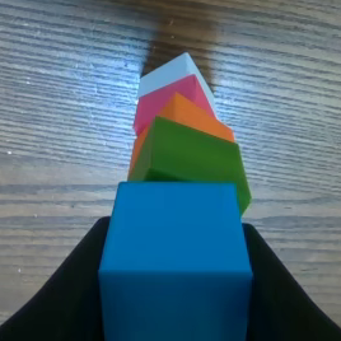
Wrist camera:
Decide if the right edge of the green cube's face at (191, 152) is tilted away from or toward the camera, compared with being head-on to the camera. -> Away.
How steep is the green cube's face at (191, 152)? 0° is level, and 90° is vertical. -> 77 degrees.
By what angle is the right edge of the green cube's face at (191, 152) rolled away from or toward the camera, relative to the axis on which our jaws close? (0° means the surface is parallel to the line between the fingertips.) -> 23 degrees away.
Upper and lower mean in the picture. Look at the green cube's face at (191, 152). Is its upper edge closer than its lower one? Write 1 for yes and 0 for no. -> 0
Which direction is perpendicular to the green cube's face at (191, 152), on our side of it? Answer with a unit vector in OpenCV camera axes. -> (0.33, -0.64, -0.70)
